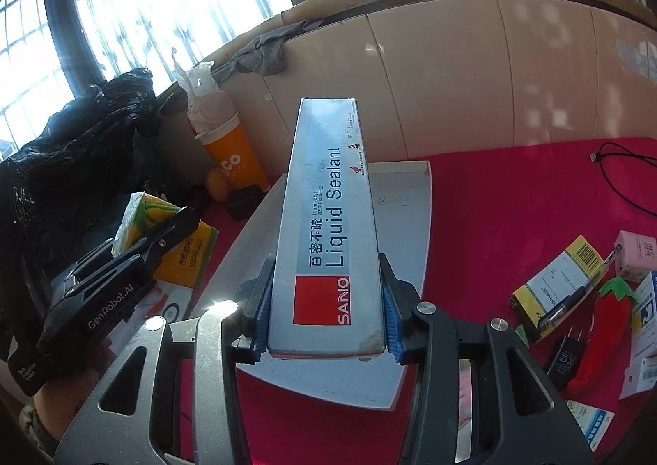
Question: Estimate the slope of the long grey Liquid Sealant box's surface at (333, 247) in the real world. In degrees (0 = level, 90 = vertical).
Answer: 23°

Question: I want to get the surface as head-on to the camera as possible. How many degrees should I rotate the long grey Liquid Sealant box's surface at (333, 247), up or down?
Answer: turn it 29° down

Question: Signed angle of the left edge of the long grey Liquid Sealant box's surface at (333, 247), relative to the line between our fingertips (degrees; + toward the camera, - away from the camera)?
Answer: -1

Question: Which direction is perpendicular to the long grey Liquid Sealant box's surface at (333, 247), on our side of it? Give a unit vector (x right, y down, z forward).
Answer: (-0.01, -0.53, -0.85)

